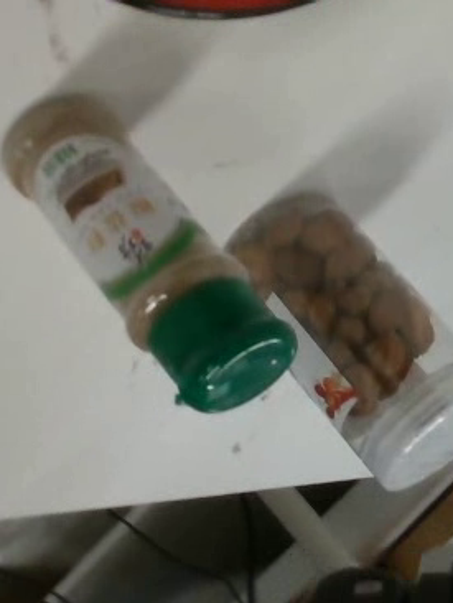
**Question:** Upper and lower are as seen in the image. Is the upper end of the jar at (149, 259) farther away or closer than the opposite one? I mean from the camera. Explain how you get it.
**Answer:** Ends: upper (31, 108); lower (256, 394)
Axis, lower to upper (right, down, forward): [-0.53, -0.70, 0.48]
Result: Farther away.

